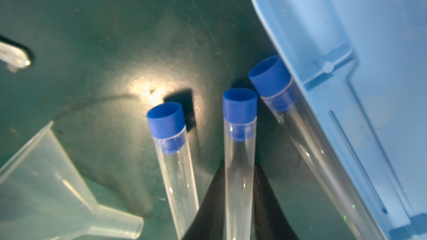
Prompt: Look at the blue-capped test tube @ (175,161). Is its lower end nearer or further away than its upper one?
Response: Further away

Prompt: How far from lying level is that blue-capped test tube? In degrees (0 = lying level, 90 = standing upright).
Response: 6 deg

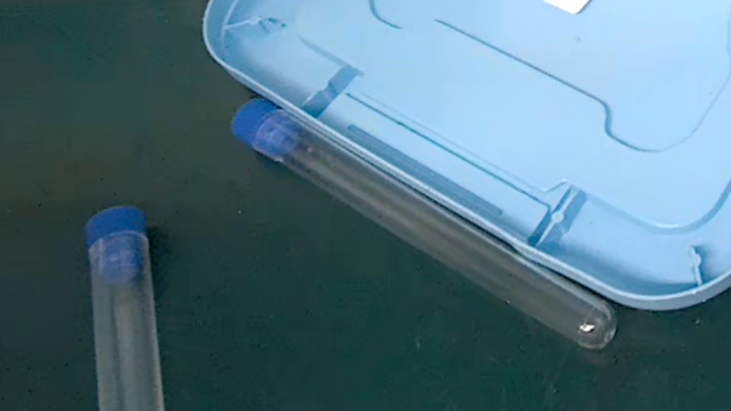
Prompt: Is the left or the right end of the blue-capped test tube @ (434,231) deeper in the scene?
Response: The left end

